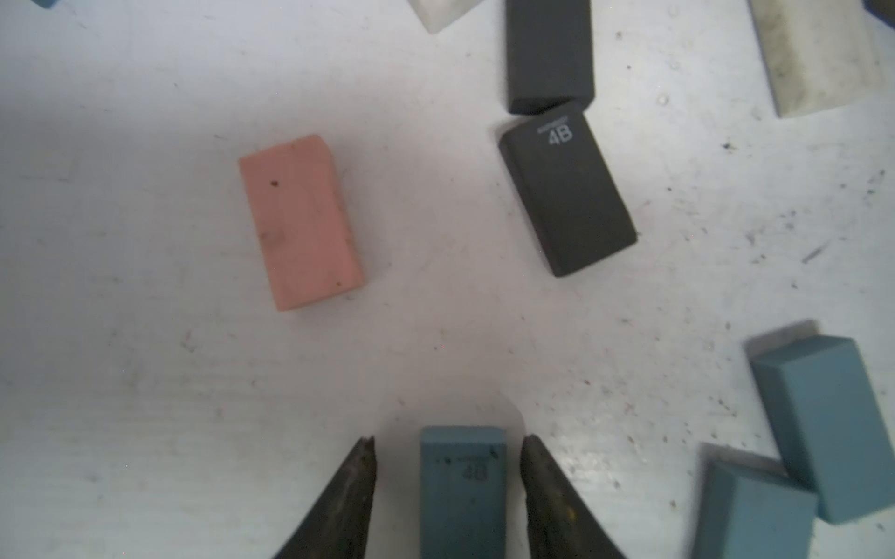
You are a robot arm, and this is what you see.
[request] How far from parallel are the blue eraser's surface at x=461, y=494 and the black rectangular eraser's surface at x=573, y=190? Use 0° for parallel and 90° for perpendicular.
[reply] 2 deg
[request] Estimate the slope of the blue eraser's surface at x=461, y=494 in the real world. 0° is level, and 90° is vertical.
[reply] 1 deg
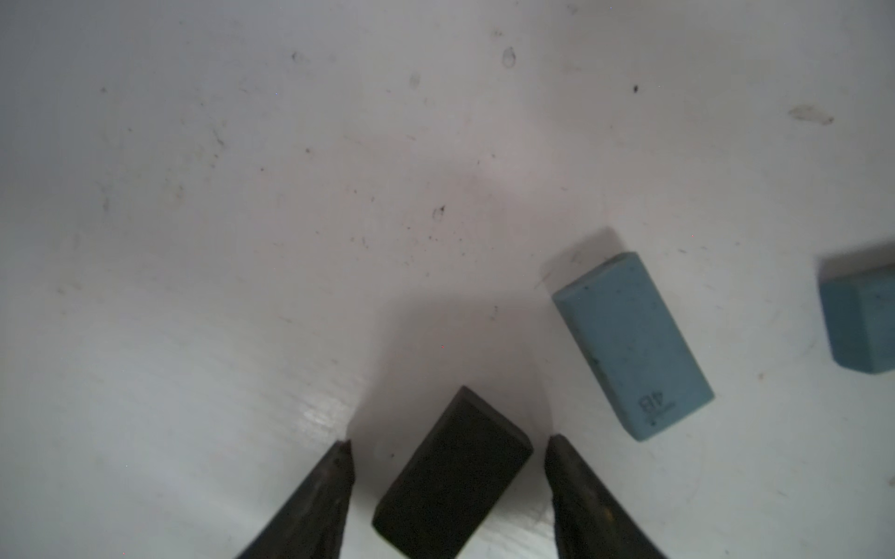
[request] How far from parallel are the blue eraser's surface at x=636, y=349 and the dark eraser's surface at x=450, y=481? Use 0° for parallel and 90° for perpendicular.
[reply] 5 deg
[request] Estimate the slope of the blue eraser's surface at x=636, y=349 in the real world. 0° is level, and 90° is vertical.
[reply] 3 deg
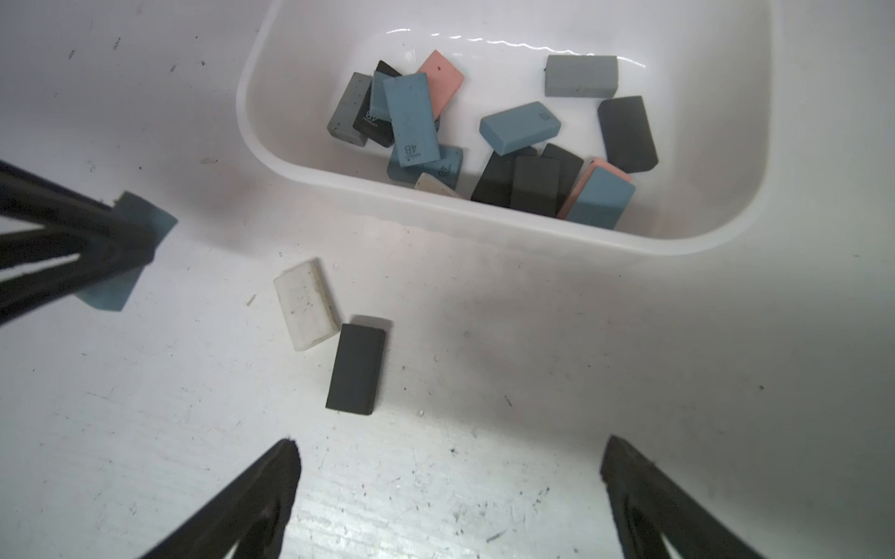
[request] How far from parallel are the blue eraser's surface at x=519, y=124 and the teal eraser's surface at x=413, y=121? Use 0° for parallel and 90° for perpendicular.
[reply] 43 deg
